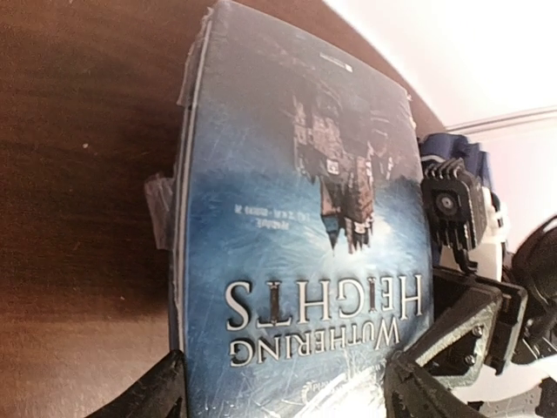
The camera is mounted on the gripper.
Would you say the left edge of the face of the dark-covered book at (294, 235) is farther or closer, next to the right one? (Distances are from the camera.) Closer.
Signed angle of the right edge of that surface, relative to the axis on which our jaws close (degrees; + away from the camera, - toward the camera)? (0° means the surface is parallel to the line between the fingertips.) 32
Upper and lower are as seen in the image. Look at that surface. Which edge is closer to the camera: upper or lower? Lower.
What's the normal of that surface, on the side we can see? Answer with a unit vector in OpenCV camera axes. [0.50, -0.20, -0.84]
